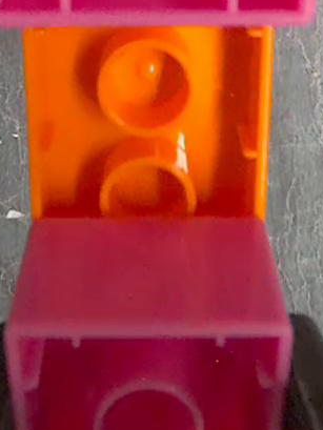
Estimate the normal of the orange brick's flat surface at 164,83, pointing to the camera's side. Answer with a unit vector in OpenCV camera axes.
(-0.02, 0.58, -0.82)
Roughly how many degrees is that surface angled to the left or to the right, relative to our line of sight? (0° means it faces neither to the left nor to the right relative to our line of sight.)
1 deg to the left
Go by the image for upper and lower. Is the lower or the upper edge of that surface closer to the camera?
The upper edge
